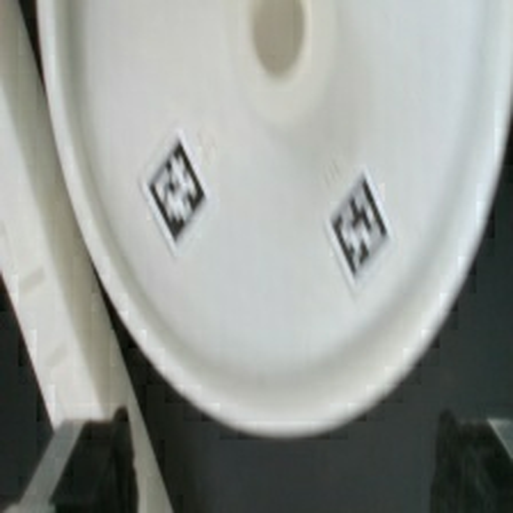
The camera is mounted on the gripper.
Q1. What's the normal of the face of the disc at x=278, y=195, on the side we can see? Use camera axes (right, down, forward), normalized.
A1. [0.00, 0.21, -0.98]

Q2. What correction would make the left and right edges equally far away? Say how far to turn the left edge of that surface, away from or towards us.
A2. Turn it away from us by 3 degrees.

